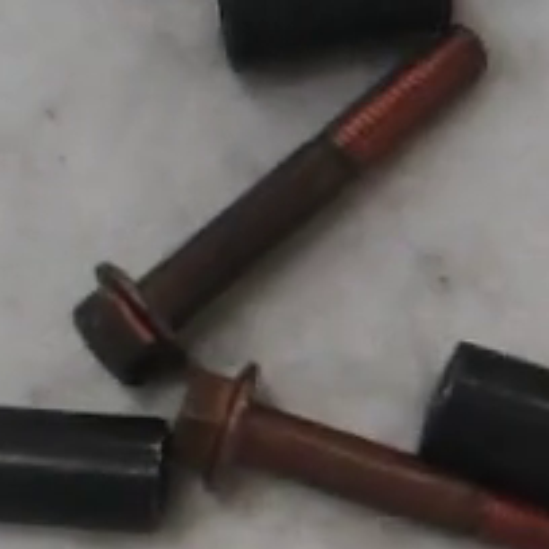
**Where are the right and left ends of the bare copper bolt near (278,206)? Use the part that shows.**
(479,39) and (96,357)

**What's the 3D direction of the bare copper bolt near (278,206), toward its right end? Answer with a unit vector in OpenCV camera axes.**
[0.75, -0.60, 0.29]

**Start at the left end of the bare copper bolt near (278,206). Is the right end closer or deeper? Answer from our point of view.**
deeper

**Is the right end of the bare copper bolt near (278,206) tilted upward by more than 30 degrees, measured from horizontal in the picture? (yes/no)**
yes

